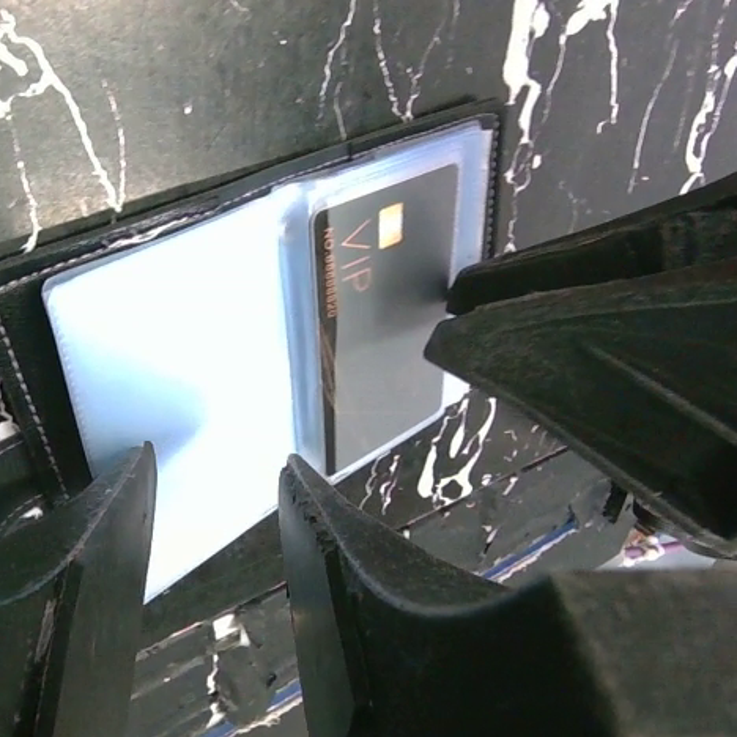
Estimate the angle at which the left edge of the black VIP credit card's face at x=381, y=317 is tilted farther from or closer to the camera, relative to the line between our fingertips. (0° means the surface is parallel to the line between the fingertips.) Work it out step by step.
Normal (right, down, forward): [0.71, 0.38, -0.59]
Line between the fingertips: [0.97, 0.01, 0.22]
Result: closer by 34°
